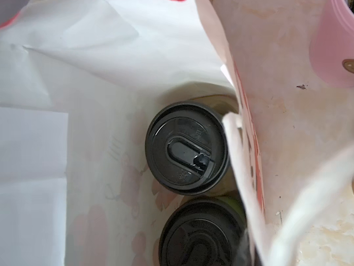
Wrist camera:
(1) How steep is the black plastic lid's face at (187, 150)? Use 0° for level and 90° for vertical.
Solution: 8 degrees.
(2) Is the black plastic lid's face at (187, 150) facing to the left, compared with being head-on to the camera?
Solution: Yes.
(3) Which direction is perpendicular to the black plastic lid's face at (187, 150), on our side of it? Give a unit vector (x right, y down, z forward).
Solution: x=-0.45, y=0.06, z=-0.89
